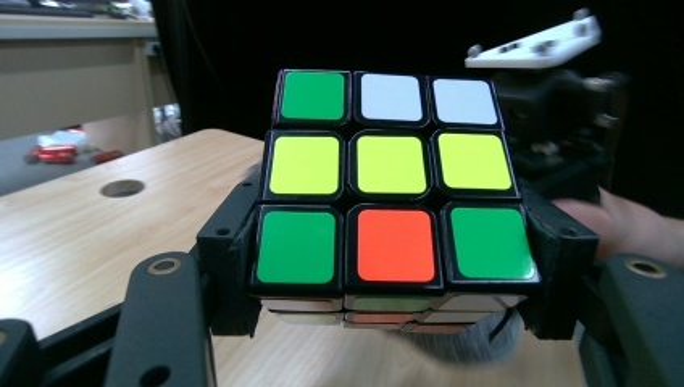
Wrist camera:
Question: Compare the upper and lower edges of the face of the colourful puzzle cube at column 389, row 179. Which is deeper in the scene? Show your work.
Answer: Normal (right, down, forward): [0.00, -0.41, -0.91]
Result: the upper edge

